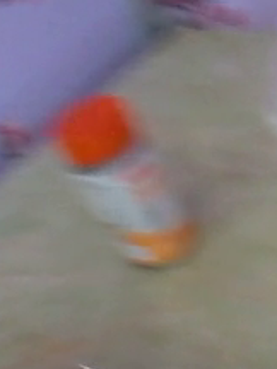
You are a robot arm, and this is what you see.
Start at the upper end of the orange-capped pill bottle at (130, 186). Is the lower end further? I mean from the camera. Yes.
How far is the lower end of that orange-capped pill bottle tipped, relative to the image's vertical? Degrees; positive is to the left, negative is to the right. -32
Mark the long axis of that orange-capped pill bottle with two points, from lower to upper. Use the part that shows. (177, 262) and (78, 102)
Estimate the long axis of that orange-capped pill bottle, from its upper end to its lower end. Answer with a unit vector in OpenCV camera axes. [0.45, 0.78, 0.43]
